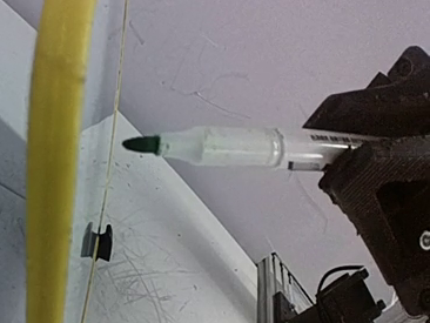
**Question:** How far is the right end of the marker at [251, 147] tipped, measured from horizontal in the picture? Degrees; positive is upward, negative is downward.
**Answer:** -1

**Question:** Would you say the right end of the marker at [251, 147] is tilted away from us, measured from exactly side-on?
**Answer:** yes

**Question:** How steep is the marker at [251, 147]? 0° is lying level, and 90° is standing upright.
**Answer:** 34 degrees

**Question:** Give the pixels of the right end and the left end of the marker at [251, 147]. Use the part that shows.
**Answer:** [379, 151] and [122, 147]

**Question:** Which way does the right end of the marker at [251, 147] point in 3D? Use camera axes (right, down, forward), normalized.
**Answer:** (0.89, -0.01, 0.45)

